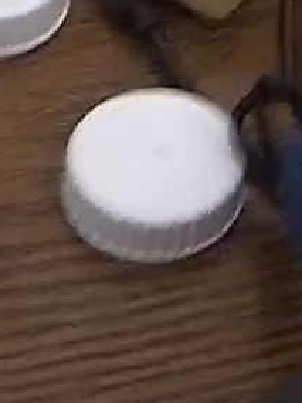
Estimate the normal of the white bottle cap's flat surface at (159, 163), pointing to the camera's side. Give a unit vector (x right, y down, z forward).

[0.04, -0.61, -0.79]

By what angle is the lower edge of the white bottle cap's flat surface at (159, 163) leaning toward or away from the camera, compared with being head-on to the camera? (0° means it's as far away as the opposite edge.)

40° toward

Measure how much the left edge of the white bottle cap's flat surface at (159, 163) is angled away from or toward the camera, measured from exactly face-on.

3° toward

